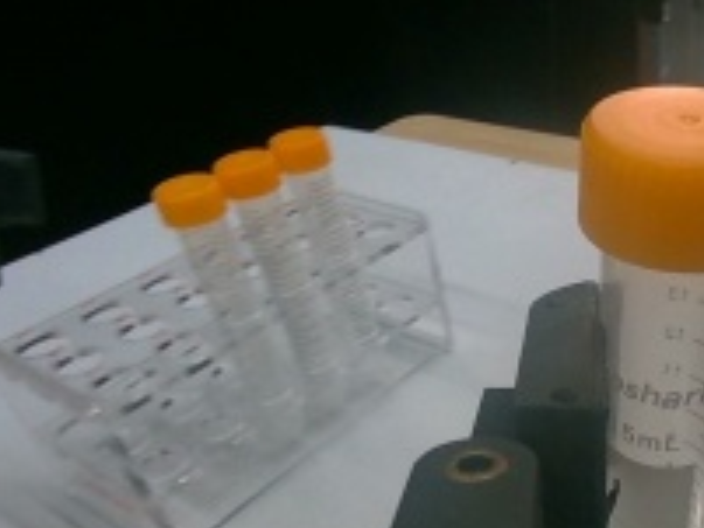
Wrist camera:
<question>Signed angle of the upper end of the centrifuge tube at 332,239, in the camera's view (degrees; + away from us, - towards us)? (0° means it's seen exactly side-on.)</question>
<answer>-26</answer>
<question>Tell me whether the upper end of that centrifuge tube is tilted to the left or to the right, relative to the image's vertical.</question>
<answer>to the left</answer>
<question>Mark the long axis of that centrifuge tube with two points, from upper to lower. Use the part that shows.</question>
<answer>291,129 and 371,342</answer>
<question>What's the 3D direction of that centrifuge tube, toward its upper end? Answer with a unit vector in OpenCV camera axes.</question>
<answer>[-0.28, -0.84, -0.46]</answer>
